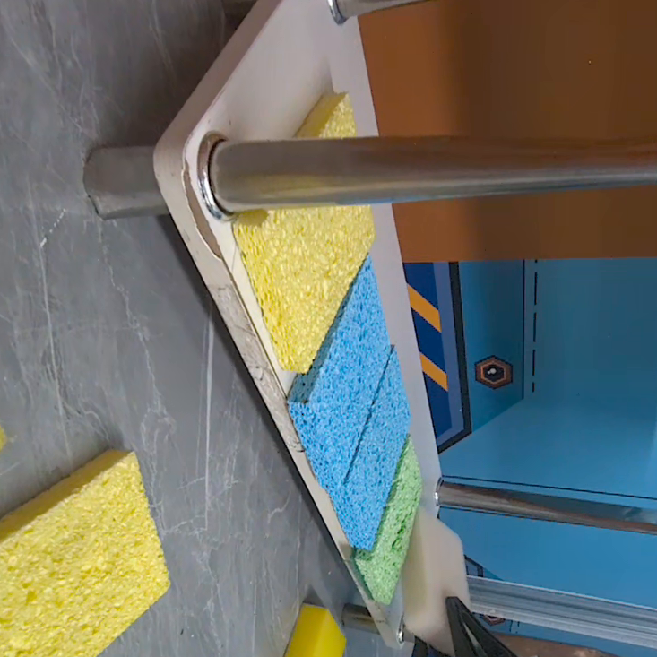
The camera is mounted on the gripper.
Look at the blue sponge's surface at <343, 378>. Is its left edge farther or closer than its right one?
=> closer
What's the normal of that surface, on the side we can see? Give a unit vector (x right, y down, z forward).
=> x=0.91, y=0.02, z=-0.42
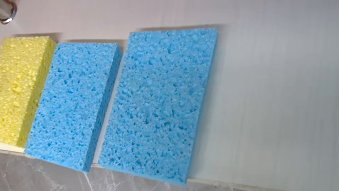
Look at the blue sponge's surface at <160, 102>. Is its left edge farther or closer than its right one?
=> farther
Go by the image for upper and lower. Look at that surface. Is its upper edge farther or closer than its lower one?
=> farther
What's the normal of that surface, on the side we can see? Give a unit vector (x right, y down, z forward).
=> x=-0.22, y=-0.44, z=-0.87
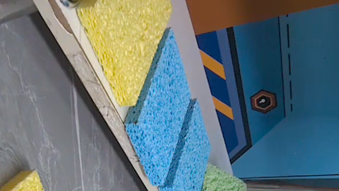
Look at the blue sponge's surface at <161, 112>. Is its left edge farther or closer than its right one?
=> closer
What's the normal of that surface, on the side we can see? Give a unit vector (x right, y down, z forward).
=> x=0.92, y=-0.09, z=-0.38
